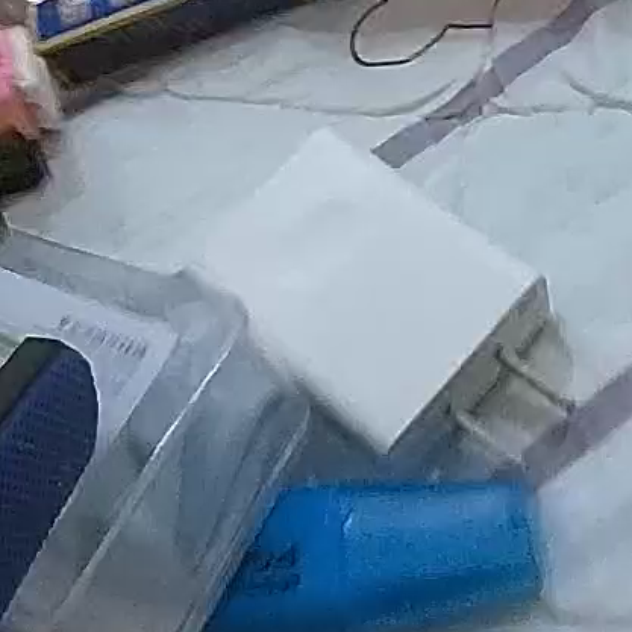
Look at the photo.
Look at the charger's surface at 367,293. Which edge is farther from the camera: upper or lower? Upper.
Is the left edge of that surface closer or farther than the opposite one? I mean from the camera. Farther.
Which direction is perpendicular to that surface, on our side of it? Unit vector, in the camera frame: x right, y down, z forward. [-0.27, -0.32, -0.91]
